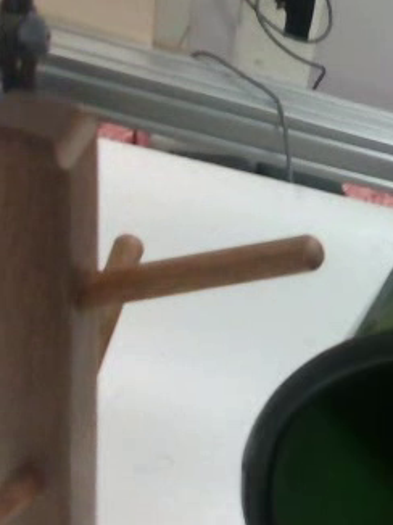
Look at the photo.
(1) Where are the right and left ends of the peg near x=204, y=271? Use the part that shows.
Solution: x=323, y=249 and x=77, y=294
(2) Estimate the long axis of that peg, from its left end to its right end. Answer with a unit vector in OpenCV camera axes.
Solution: x=0.88, y=-0.19, z=-0.44
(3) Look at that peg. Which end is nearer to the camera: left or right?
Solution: right
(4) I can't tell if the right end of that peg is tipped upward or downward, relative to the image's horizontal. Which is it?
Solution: up
